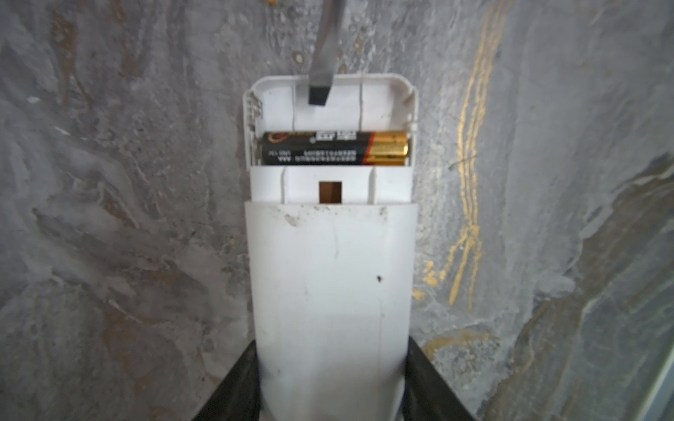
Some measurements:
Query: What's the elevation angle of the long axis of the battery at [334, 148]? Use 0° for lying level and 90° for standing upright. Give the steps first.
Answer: Ends: right [408, 149]; left [260, 147]
Axis, left to right (right, down, forward): x=1.00, y=0.01, z=0.04
Up: x=0.04, y=0.18, z=-0.98
Result: 0 degrees
